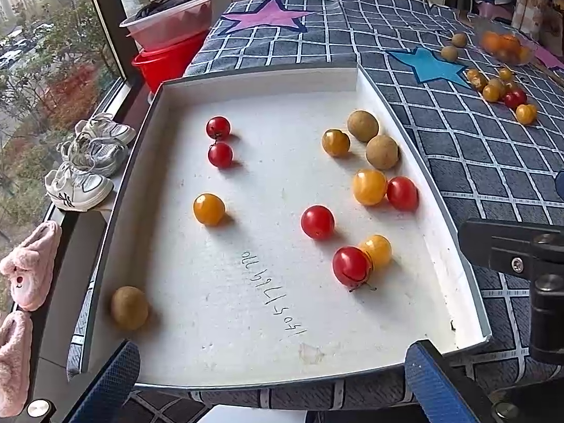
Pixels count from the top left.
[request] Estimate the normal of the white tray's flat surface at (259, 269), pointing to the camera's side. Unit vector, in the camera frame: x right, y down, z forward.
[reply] x=-0.05, y=-0.64, z=-0.77
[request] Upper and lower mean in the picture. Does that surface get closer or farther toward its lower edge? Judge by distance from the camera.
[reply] closer
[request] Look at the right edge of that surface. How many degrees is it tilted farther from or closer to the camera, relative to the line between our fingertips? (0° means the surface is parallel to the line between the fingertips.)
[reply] 5° closer to the camera
